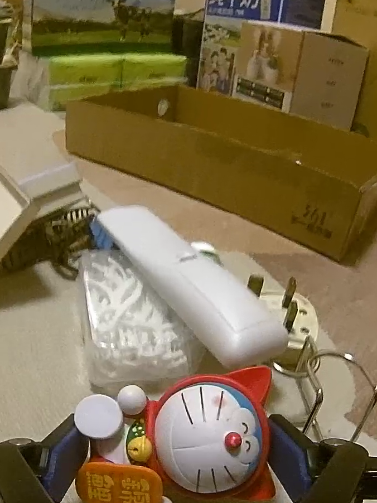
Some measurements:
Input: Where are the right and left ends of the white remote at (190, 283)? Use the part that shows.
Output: (271, 364) and (108, 204)
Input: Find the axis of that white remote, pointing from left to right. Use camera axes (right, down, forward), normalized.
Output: (0.53, 0.47, -0.70)
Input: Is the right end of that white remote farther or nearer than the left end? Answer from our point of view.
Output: Nearer.
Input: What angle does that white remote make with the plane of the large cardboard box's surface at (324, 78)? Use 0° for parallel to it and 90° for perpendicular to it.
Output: 86°.
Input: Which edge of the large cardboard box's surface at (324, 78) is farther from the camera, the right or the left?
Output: Right.
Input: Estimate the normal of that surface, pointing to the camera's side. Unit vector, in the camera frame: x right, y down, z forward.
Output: (0.47, 0.49, -0.74)
